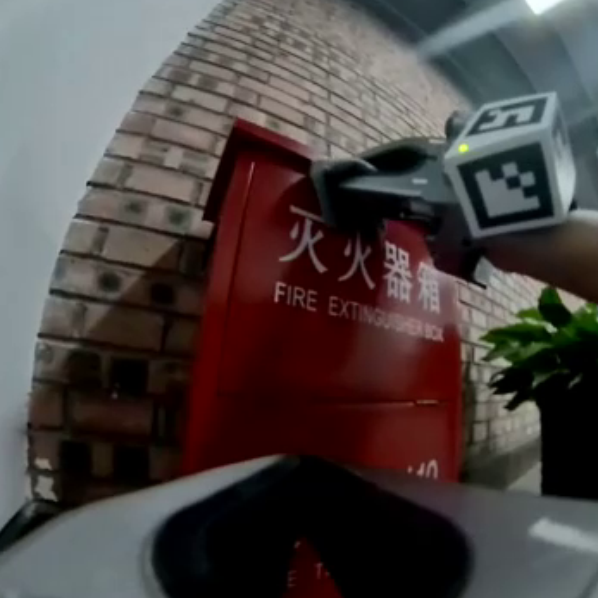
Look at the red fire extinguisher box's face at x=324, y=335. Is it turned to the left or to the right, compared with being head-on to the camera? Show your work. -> Normal (right, down, forward): [0.47, -0.23, -0.85]
Result: right
